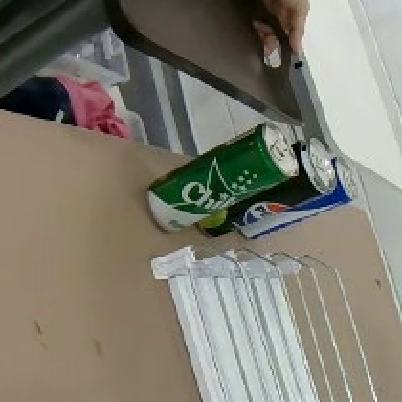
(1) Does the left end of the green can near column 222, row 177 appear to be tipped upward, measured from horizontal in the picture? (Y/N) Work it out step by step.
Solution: Ends: left column 152, row 215; right column 294, row 142
Result: N
